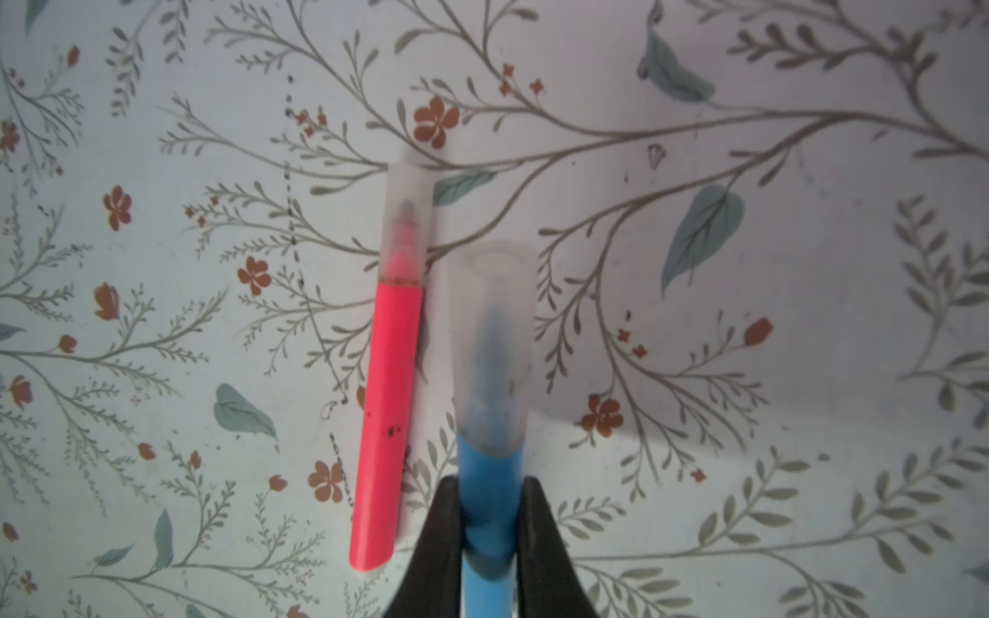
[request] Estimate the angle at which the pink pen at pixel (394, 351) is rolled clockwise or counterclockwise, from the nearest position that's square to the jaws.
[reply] 9 deg clockwise
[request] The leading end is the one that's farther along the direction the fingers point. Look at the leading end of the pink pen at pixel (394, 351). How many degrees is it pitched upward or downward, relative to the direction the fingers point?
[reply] 68 deg upward
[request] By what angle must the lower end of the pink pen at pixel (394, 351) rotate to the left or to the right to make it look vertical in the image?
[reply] turn it 7 deg to the right
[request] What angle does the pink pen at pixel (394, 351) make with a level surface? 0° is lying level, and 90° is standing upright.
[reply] 2 deg
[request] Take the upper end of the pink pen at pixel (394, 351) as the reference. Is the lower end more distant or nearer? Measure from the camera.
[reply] more distant
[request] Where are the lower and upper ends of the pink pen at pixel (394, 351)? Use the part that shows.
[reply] (368, 571) and (416, 166)
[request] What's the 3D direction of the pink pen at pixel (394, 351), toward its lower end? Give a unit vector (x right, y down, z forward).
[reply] (-0.15, 0.98, 0.10)
